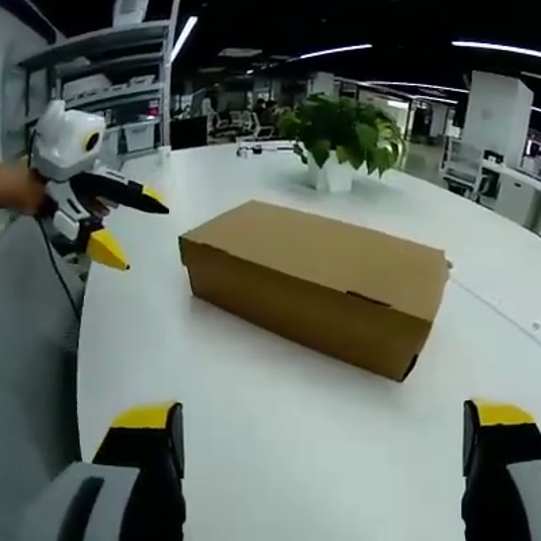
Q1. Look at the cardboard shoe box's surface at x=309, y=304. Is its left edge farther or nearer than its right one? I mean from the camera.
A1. farther

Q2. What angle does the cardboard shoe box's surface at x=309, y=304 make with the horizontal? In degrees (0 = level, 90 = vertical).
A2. 88°

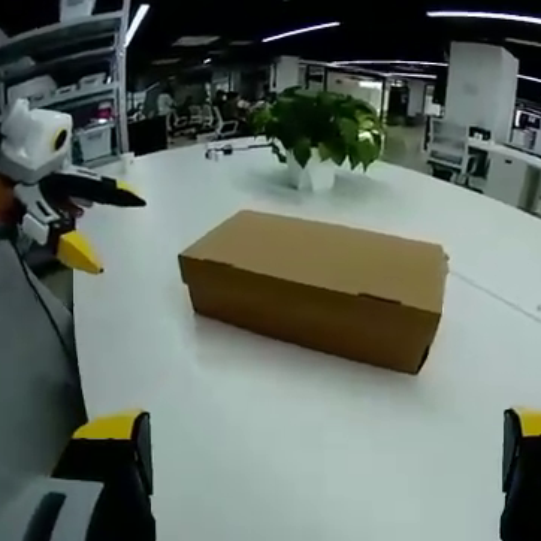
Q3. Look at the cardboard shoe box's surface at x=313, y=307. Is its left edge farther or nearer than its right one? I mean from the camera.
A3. farther

